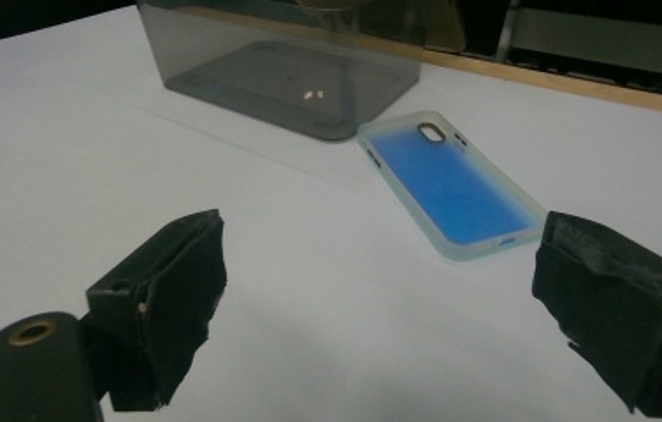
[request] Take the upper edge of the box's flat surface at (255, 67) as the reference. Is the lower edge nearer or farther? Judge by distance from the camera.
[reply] farther
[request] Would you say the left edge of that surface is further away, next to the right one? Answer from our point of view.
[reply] yes
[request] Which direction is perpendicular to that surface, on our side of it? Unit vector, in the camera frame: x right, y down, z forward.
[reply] (-0.55, 0.56, -0.62)
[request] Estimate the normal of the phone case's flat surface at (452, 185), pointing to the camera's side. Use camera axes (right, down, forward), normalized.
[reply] (-0.02, -0.74, -0.67)
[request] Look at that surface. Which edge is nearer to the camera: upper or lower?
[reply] the lower edge
